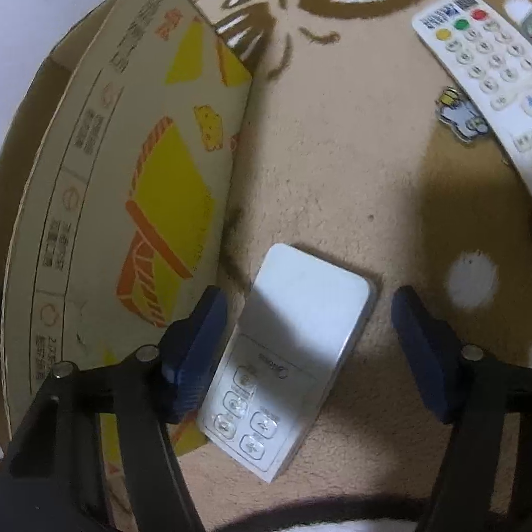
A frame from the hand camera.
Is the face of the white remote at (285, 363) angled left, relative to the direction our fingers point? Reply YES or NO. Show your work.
Normal (right, down, forward): x=-0.53, y=-0.19, z=-0.82
Fingers: x=0.12, y=-0.42, z=0.90
Result: YES
